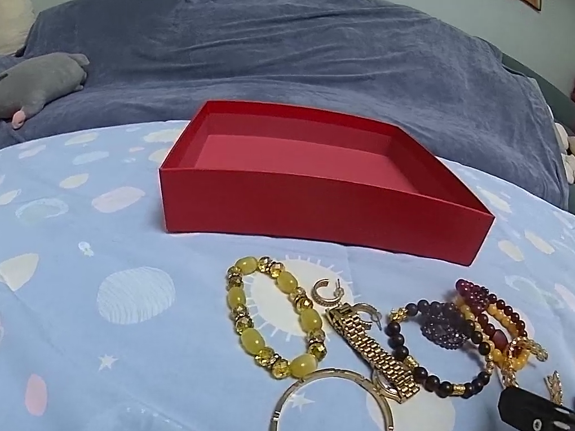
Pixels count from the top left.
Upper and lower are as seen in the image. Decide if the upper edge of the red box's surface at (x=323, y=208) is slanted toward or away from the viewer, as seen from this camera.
Toward
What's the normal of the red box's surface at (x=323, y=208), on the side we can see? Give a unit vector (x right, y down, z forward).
[0.06, 0.51, -0.86]
